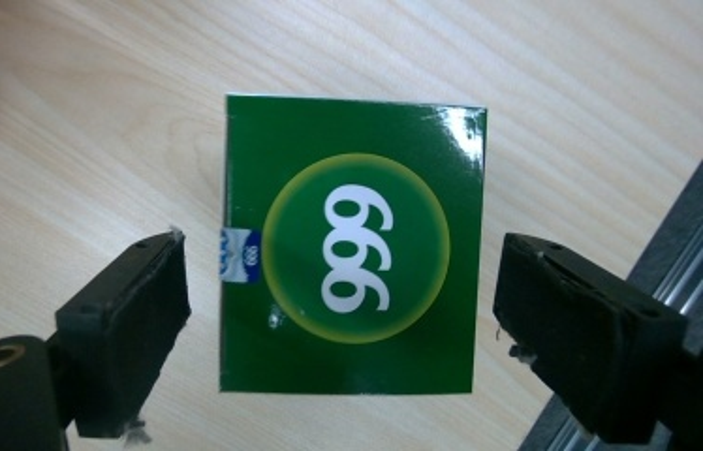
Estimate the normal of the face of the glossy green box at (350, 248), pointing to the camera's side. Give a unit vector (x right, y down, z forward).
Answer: [0.15, 0.04, -0.99]
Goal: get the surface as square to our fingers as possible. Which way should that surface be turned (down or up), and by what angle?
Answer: turn it 16° down
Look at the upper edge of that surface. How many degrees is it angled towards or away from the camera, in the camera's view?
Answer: 6° towards
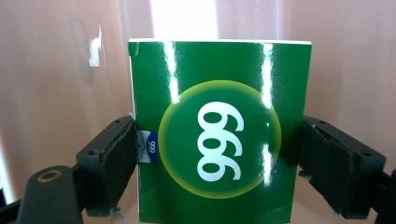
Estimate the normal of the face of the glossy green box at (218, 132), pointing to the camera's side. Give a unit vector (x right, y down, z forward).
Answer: [-0.04, 0.18, -0.98]
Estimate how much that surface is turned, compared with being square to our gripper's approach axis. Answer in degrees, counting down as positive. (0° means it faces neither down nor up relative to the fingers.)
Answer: -8
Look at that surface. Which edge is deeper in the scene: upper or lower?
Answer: lower
